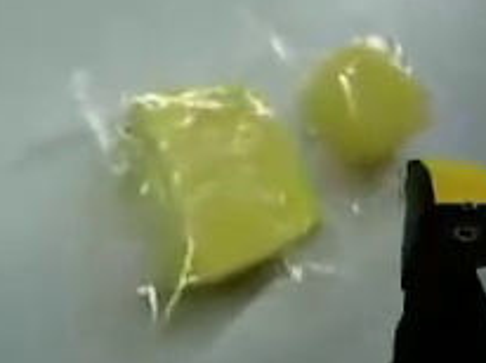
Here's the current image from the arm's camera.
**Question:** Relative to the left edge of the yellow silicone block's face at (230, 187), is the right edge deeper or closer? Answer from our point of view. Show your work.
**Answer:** Normal (right, down, forward): [0.55, -0.37, -0.75]
Result: Deeper

